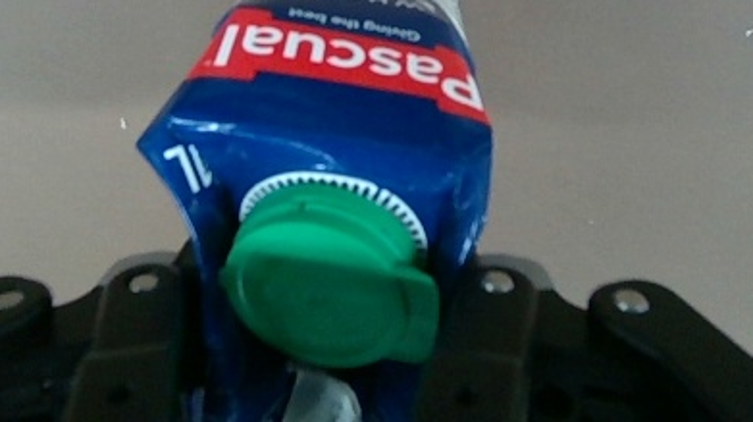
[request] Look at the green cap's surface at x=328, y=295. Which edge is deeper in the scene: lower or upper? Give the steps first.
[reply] Normal (right, down, forward): x=-0.11, y=0.57, z=-0.81
Result: lower
